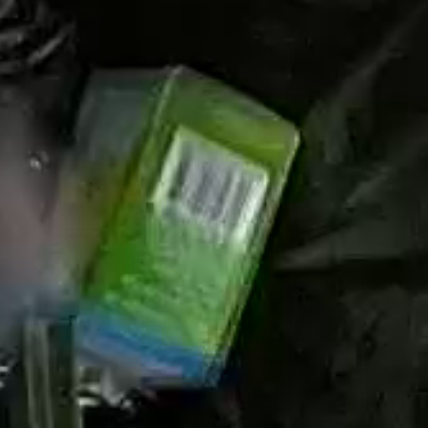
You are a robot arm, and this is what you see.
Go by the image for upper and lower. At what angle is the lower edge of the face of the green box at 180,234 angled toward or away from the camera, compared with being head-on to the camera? 4° away
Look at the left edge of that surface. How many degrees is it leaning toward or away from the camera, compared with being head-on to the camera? 16° toward
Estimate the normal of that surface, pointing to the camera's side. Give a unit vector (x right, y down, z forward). [0.29, 0.05, -0.96]
